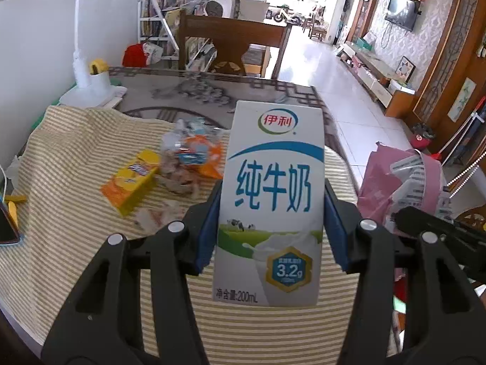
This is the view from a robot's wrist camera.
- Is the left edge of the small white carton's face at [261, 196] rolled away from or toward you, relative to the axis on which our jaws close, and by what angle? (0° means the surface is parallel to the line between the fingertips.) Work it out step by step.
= Normal (right, down, forward): (-0.19, -0.18, -0.96)
Line between the fingertips: (0.99, 0.02, -0.12)
Result: 4° away from me
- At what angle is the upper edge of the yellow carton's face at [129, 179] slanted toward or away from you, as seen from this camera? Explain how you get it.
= Normal (right, down, forward): (0.12, -0.60, -0.79)
Result: 39° away from me
